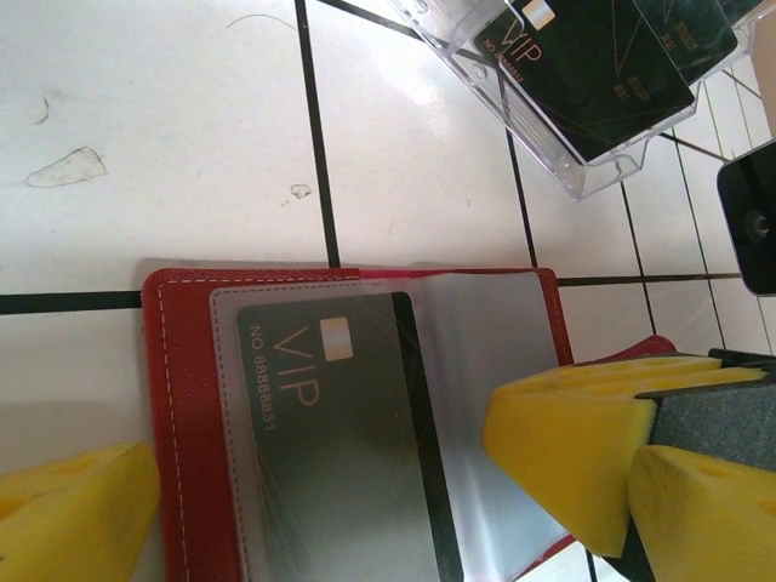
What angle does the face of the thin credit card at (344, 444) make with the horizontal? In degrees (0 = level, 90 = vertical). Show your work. Normal (right, down, forward): [0.58, -0.19, -0.79]
Up: [0.61, -0.19, -0.77]
Result: 2 degrees
